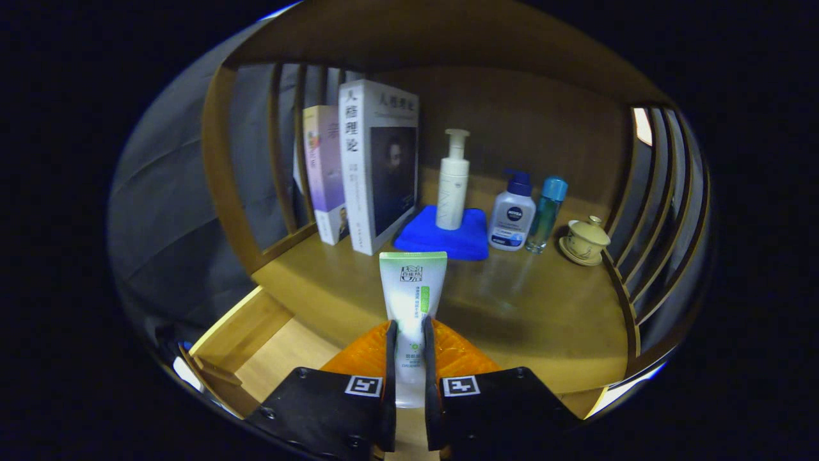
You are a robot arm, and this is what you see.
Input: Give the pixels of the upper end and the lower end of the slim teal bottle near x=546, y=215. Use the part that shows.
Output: x=557, y=176 and x=532, y=253
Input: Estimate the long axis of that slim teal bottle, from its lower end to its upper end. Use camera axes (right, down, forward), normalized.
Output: x=0.00, y=-0.87, z=-0.49
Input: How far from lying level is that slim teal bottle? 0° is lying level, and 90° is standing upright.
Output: 87 degrees
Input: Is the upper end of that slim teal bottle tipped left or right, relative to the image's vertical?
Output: Right
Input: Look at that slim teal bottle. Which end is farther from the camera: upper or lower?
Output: Lower
